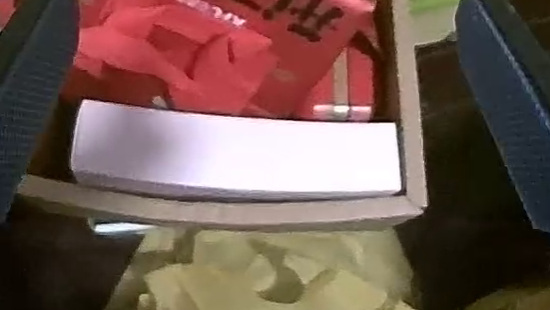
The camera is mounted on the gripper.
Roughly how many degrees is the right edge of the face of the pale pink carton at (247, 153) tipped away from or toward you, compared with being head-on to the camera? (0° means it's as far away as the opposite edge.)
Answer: 10° away
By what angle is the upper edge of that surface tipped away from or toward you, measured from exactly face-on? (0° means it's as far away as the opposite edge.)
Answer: 8° away
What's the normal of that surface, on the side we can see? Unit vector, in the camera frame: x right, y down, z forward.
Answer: (0.21, -0.13, -0.97)
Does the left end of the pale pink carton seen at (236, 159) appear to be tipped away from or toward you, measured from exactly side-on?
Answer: Toward
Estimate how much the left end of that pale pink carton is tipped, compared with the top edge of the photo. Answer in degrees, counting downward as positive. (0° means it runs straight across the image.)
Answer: -4
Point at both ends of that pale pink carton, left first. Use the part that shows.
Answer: (71, 140) and (402, 161)
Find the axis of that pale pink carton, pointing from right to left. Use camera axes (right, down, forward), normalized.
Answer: (-0.98, -0.05, -0.20)
